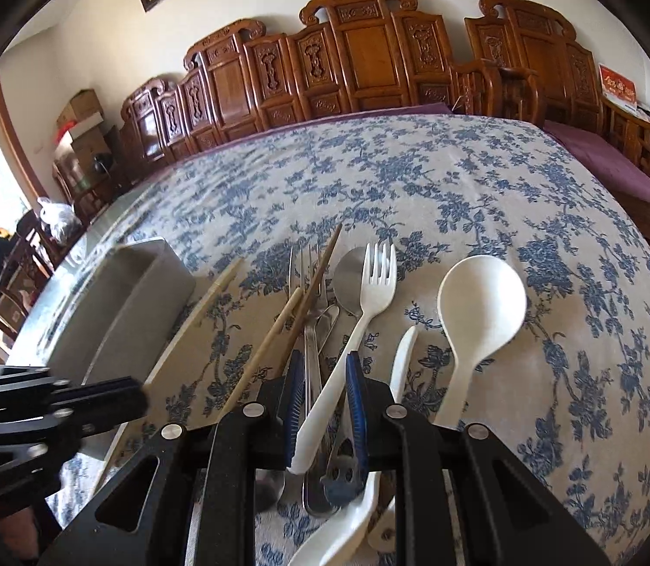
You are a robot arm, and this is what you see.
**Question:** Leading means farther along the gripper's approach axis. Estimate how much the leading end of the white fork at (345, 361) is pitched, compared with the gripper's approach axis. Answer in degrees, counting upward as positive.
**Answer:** 38

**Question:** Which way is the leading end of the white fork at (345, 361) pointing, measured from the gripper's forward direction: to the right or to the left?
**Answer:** right

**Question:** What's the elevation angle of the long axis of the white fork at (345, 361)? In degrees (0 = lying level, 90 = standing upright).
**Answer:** 3°

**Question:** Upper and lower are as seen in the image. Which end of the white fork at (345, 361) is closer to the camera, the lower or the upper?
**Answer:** lower

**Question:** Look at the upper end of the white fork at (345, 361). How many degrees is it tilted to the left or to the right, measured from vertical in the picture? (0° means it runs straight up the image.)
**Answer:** 24° right

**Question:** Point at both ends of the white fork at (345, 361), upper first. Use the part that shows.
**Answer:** (393, 245) and (292, 473)

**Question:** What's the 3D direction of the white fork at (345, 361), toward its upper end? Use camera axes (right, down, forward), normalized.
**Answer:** [0.40, -0.71, 0.58]

